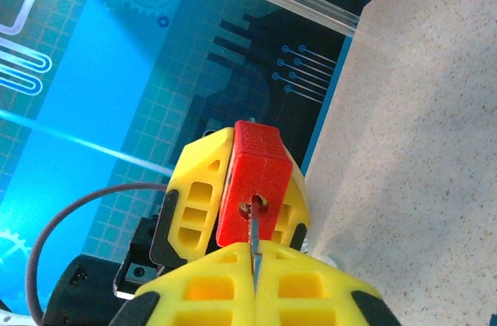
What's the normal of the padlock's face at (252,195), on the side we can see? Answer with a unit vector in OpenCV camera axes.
x=0.02, y=0.32, z=-0.95
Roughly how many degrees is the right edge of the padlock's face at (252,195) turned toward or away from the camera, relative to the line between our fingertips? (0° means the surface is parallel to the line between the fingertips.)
2° away
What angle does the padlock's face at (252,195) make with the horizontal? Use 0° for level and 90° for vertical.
89°
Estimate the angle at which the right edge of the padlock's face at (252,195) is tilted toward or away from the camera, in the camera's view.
2° away
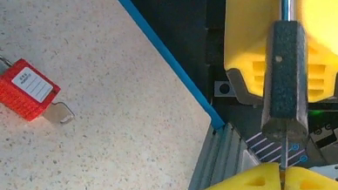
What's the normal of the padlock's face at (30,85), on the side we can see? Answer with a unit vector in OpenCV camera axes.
x=0.71, y=-0.51, z=-0.49
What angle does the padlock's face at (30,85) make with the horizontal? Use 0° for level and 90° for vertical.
4°
